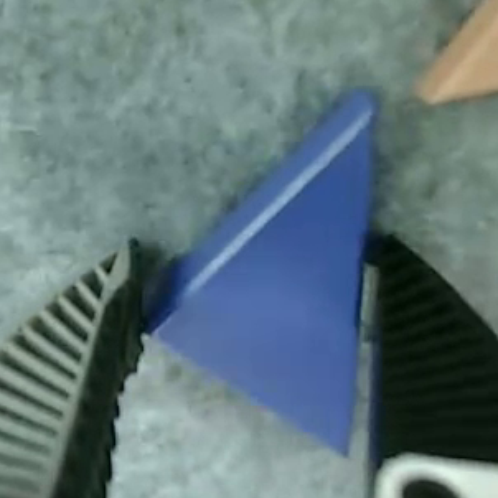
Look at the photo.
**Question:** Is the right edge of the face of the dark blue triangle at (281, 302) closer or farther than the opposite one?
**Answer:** Farther.

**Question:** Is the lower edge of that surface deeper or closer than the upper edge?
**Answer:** Deeper.

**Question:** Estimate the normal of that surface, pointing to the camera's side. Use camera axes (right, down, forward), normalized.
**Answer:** [0.08, 0.55, -0.83]

